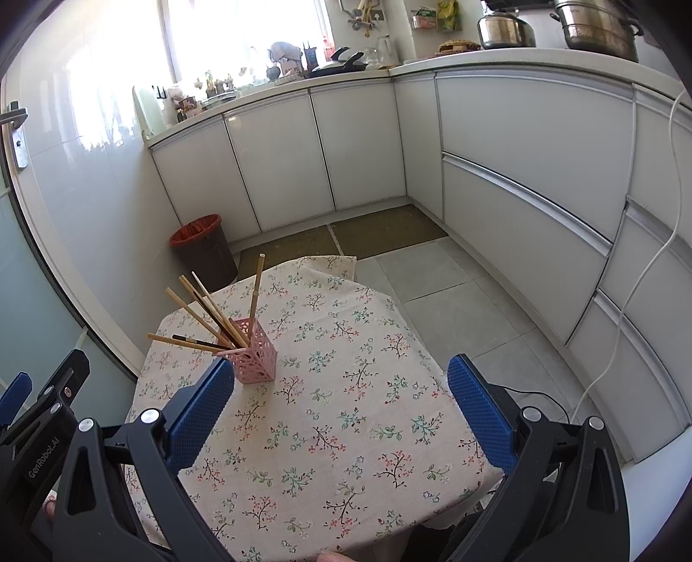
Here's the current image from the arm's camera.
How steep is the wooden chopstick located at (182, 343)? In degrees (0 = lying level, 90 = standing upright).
56 deg.

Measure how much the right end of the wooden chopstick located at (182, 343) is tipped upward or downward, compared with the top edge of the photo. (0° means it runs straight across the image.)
Down by 12 deg.

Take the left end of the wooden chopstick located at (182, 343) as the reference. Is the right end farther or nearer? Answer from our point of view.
Farther.

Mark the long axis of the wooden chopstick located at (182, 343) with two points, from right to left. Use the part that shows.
(219, 350) and (146, 335)

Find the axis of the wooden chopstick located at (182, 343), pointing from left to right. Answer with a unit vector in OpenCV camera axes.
x=0.50, y=0.31, z=0.81

